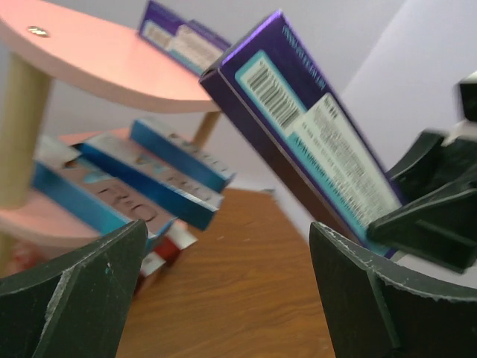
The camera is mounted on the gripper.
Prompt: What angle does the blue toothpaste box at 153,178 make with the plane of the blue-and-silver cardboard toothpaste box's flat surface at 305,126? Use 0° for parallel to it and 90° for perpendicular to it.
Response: 21°.

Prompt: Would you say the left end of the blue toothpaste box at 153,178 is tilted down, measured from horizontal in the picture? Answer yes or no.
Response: No.

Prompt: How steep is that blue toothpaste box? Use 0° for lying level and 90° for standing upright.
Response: 2°.

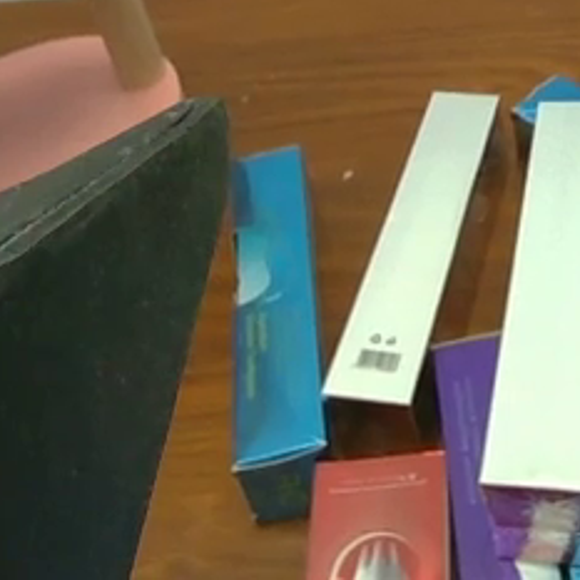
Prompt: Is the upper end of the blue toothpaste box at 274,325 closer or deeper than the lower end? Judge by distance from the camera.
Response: Deeper.

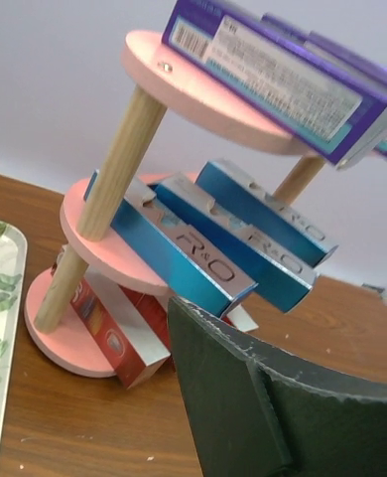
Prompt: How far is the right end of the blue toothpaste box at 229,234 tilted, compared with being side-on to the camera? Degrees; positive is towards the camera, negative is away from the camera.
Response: 6

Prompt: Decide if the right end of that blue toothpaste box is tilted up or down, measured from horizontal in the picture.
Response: Down.

